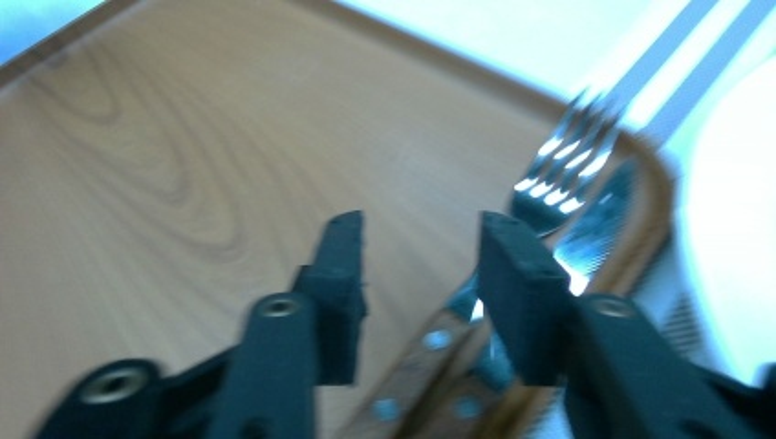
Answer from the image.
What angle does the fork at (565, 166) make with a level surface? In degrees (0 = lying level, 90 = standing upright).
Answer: 4 deg
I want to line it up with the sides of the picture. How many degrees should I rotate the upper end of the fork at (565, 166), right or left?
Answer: turn it 31 deg left
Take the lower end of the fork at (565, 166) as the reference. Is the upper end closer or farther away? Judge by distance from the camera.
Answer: farther away
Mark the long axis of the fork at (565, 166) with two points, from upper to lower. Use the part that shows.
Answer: (607, 96) and (526, 228)
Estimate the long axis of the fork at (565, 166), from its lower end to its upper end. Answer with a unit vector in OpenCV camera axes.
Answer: x=0.57, y=-0.78, z=0.26
